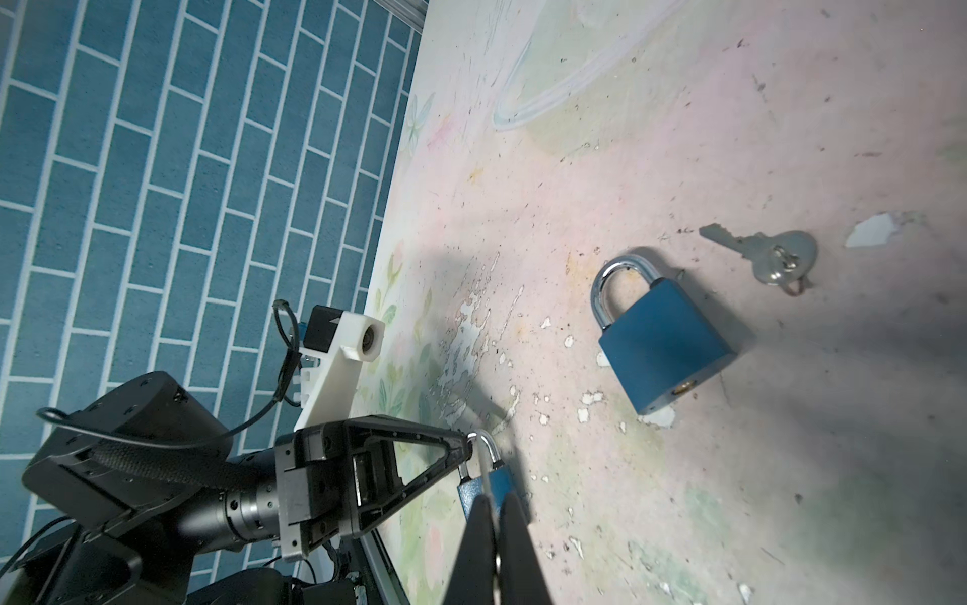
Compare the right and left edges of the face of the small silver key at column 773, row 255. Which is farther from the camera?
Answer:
The left edge.
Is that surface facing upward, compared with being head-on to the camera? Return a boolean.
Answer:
True
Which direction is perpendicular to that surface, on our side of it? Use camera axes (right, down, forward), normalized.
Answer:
x=-0.81, y=-0.20, z=-0.55
